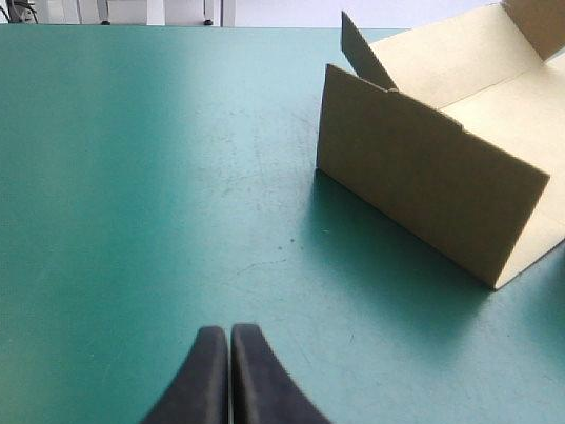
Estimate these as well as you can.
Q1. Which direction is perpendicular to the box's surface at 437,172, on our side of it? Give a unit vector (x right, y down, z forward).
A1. x=-0.76, y=0.43, z=-0.49

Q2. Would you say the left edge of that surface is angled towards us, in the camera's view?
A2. No.

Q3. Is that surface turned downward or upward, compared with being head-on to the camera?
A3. Downward.

